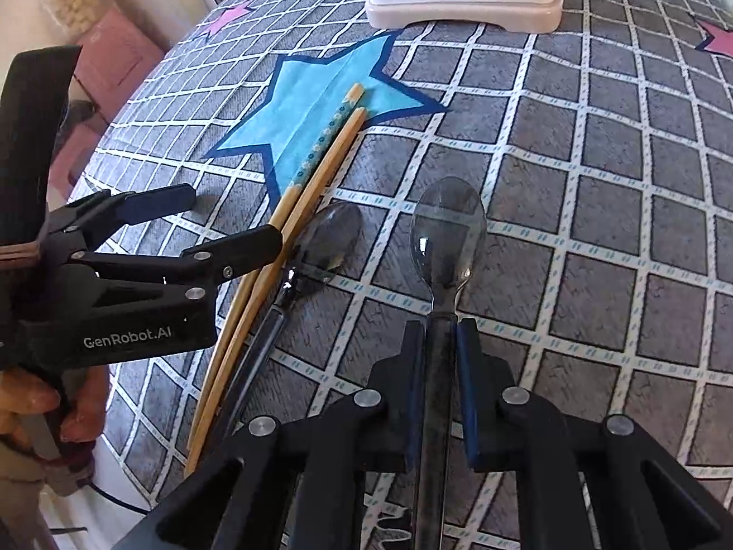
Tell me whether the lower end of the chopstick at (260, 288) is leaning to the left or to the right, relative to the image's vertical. To the left
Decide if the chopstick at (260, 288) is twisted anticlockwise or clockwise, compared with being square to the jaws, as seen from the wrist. Clockwise
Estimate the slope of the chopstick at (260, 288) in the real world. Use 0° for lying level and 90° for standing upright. 0°
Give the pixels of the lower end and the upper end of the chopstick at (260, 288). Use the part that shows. (187, 476) and (367, 111)
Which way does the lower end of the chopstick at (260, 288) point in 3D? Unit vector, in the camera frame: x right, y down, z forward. [-0.44, 0.88, -0.17]
